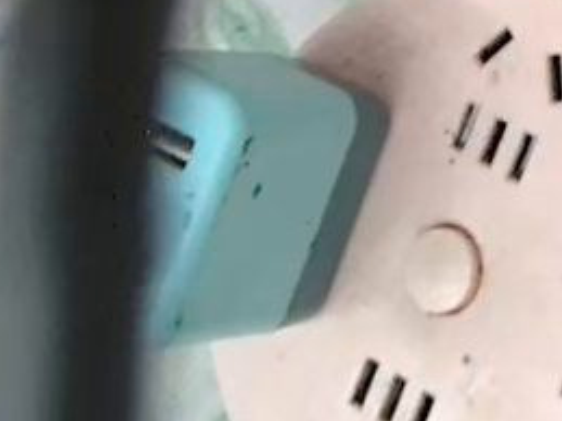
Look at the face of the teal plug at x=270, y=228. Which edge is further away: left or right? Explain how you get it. Normal (right, down, forward): x=0.75, y=0.41, z=-0.51
Result: Right
